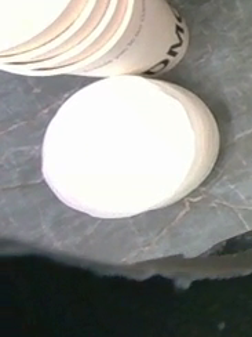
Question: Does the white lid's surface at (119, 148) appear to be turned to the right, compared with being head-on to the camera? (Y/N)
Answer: N

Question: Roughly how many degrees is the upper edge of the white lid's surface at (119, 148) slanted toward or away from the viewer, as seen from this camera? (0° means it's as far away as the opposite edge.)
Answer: 1° toward

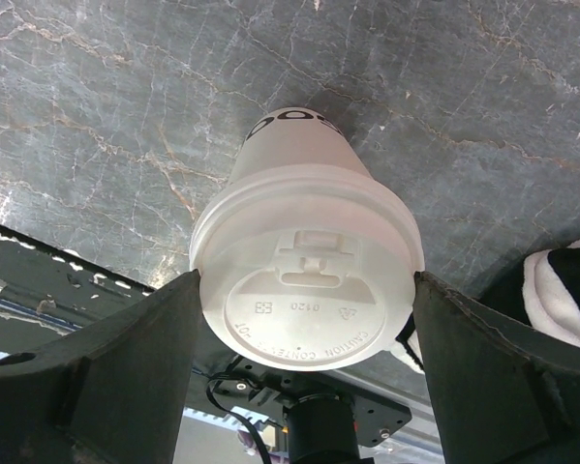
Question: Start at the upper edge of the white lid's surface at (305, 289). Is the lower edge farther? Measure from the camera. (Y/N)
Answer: Y

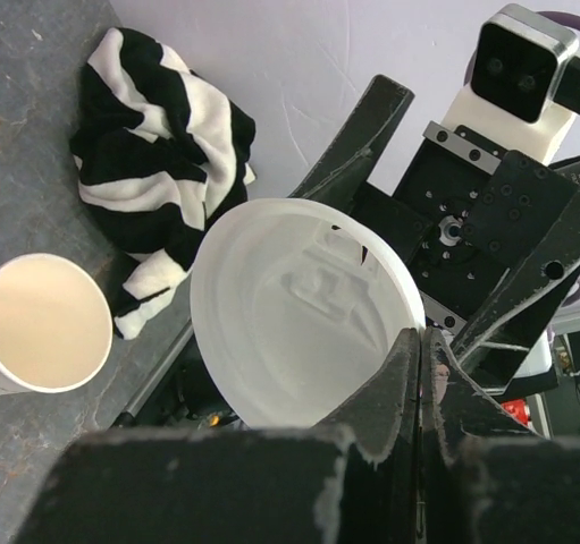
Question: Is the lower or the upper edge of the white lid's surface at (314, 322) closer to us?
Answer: Upper

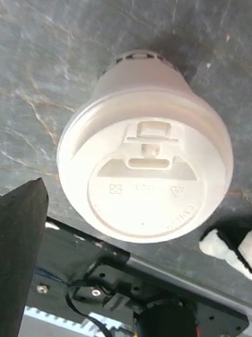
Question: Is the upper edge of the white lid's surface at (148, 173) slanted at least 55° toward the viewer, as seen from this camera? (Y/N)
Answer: N

